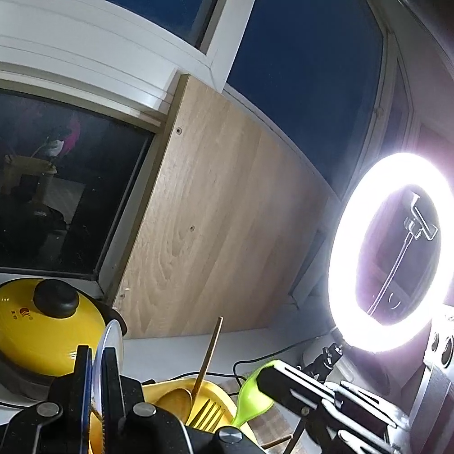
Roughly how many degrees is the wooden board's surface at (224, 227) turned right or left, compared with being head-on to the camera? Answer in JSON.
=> {"direction": "right", "degrees": 47}
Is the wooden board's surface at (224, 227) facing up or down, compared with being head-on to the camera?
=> Down.
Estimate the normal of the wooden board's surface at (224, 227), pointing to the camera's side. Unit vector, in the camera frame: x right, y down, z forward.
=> [0.70, 0.35, -0.63]
